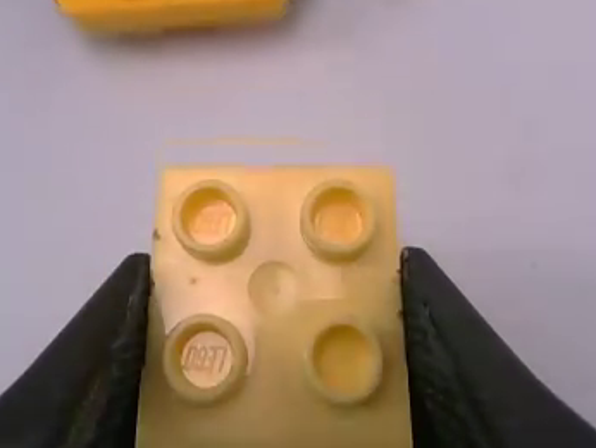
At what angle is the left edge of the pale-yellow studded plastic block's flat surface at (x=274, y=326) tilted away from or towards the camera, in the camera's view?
away by 2°
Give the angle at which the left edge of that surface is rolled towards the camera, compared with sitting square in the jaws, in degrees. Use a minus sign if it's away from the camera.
-1
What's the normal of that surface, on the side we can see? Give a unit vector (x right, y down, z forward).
x=0.00, y=-0.22, z=-0.98
